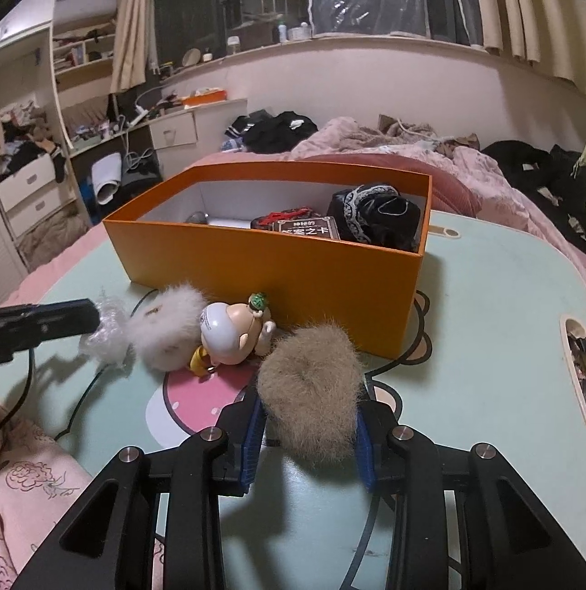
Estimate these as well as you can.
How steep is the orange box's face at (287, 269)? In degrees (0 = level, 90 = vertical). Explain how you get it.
Normal (right, down, forward): (-0.43, 0.63, -0.64)
Up: (-0.12, -0.76, -0.64)
Result: 89 degrees
